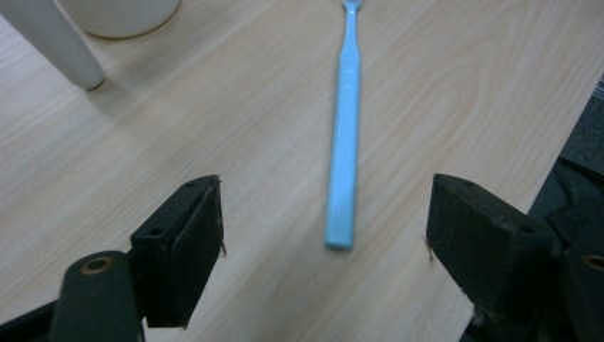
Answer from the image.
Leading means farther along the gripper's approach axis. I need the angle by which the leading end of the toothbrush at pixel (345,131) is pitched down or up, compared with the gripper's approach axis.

up by 48°

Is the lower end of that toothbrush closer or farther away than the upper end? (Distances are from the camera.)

closer

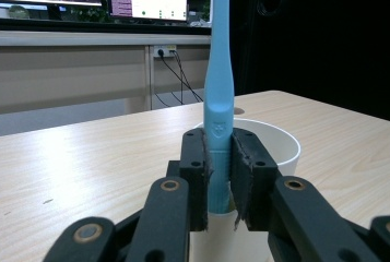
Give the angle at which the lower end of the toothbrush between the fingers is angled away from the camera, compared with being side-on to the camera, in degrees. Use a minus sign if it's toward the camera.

6

